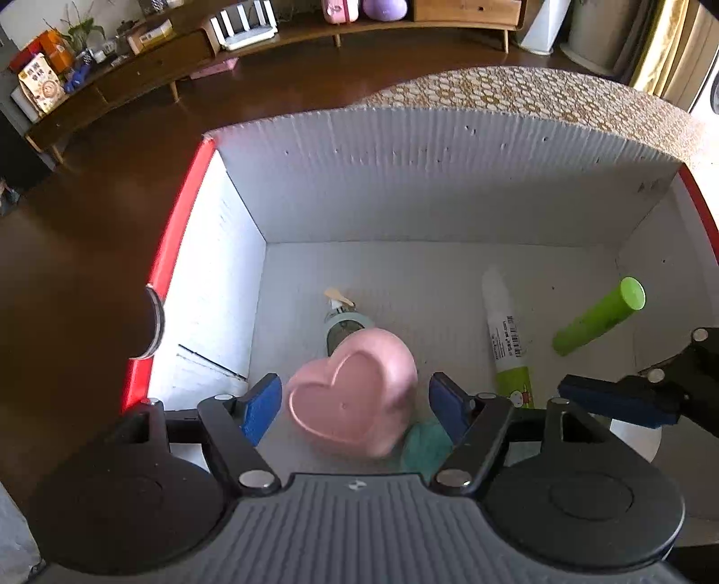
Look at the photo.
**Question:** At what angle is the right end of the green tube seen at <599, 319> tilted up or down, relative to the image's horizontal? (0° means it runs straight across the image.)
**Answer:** Up by 36 degrees.

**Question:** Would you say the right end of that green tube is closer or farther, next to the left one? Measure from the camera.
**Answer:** Closer.

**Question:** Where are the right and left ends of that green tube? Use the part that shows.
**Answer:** <642, 286> and <554, 350>

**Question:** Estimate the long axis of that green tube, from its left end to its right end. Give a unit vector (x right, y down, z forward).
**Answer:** [-0.08, -0.42, -0.90]

